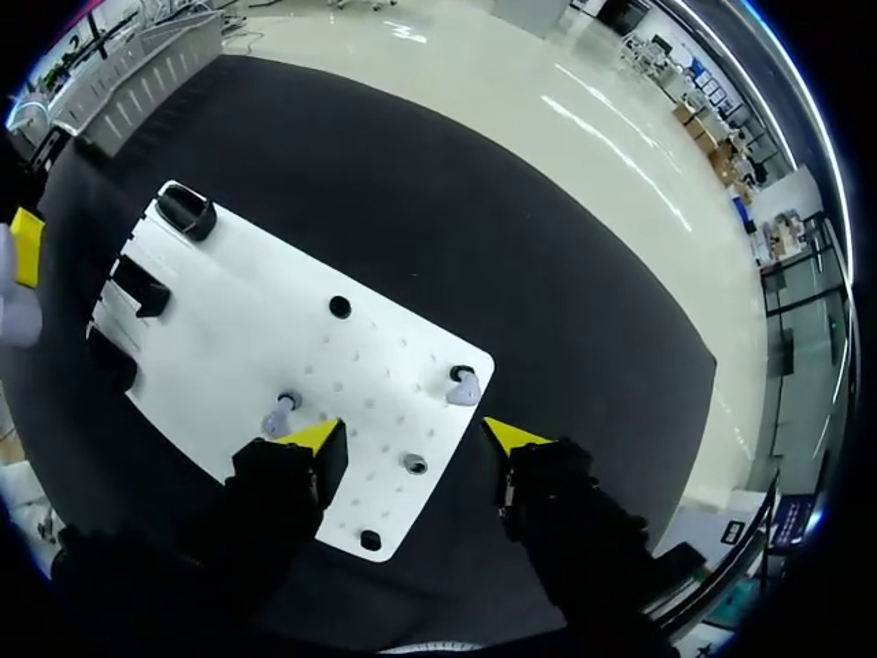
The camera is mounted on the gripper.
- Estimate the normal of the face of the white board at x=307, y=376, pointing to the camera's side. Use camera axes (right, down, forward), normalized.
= (0.25, -0.15, -0.96)
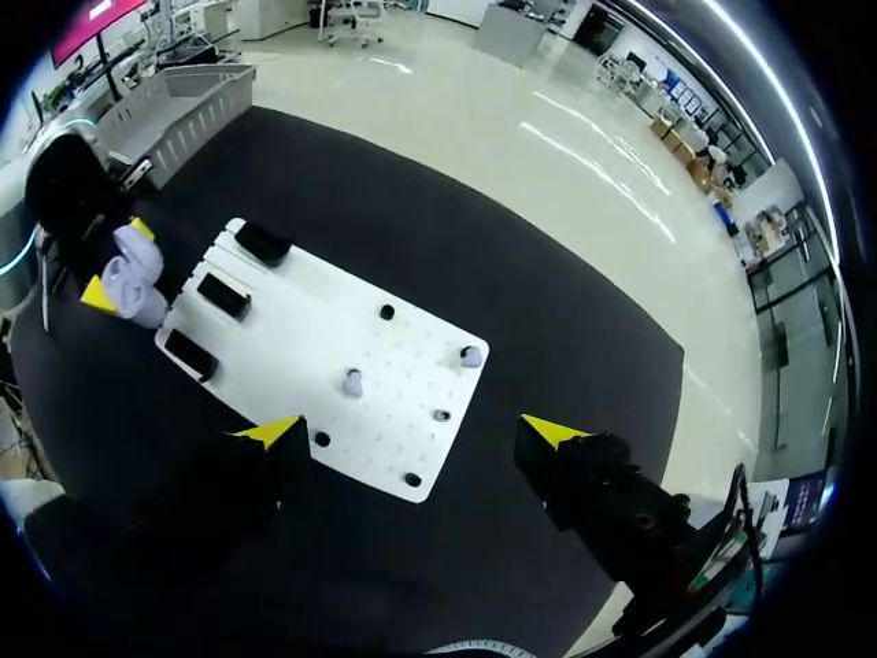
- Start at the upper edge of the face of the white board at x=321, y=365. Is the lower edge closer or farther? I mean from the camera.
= Closer.
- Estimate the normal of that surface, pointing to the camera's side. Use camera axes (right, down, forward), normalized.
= (0.27, -0.27, -0.92)
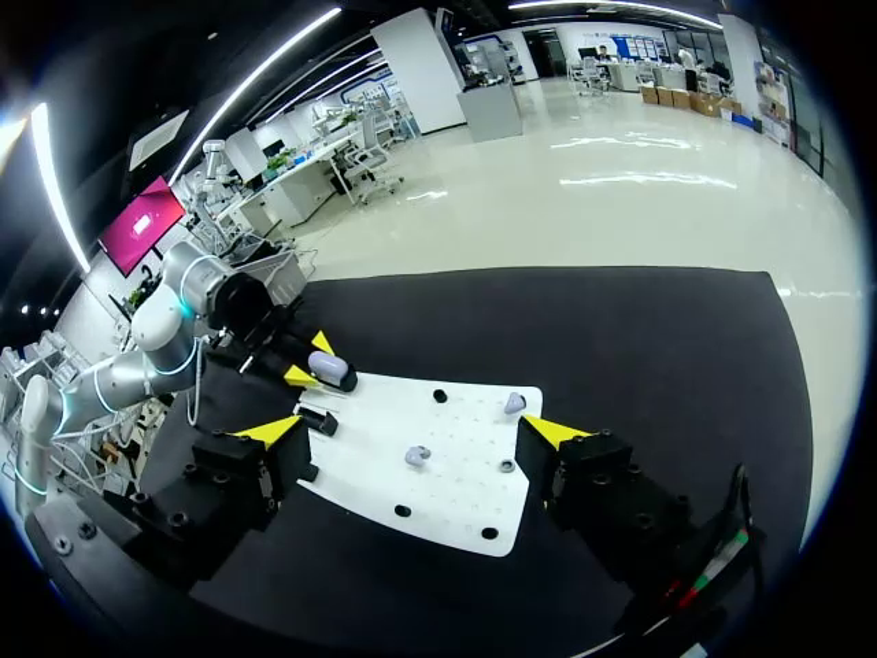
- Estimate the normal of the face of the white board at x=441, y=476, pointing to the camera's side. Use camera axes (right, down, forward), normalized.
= (-0.33, -0.61, -0.72)
